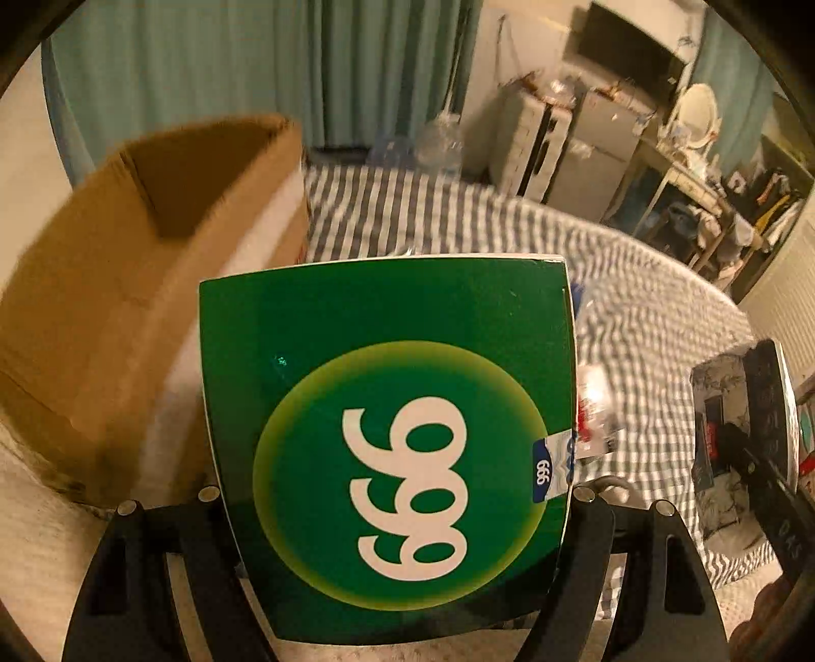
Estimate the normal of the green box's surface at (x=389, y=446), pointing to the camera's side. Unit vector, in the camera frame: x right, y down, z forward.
x=0.06, y=-0.14, z=-0.99
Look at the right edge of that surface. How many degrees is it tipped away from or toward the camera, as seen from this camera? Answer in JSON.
{"direction": "none", "degrees": 0}
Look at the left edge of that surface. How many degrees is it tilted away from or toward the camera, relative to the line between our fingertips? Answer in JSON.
{"direction": "none", "degrees": 0}
